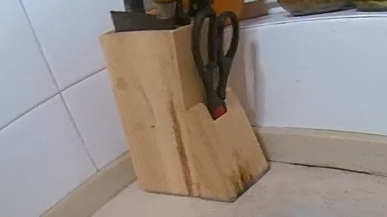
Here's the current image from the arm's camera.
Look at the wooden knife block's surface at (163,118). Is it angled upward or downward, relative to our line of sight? down
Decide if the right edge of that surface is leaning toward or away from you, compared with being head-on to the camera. toward
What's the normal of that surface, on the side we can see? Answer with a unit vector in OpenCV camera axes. [-0.63, 0.39, -0.67]
